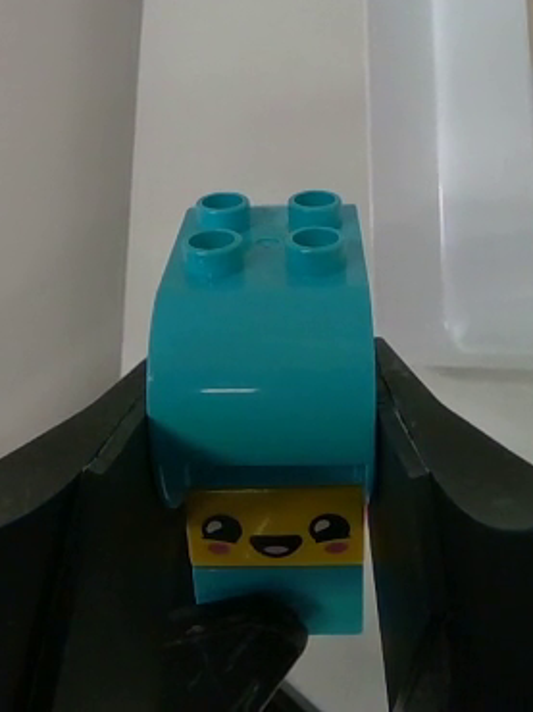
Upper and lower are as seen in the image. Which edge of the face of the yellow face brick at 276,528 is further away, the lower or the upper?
The lower edge.
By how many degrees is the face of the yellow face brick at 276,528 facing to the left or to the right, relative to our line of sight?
To the left by 6°.
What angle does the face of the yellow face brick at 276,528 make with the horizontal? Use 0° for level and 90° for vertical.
62°.
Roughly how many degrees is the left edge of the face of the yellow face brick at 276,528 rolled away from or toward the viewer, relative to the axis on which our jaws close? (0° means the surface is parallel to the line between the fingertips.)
Away from the viewer by 2°.
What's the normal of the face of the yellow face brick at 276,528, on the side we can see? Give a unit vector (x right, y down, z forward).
x=-0.07, y=0.69, z=-0.72
